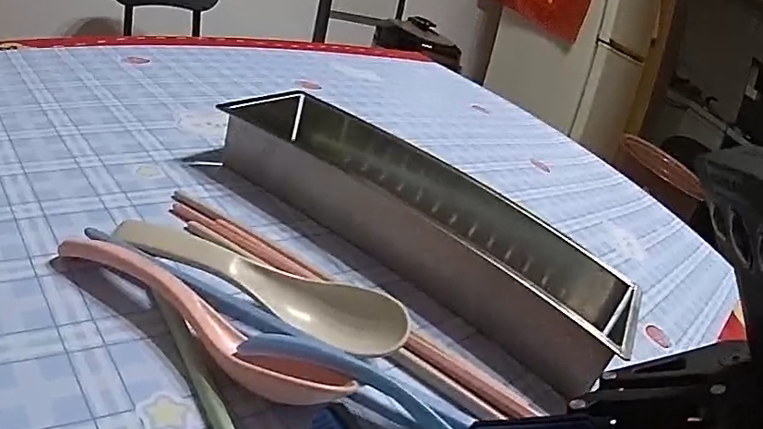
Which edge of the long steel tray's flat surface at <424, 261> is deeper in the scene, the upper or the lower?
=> the lower edge
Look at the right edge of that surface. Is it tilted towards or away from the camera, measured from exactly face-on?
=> towards the camera
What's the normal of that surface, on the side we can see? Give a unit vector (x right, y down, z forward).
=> x=-0.52, y=0.35, z=-0.78
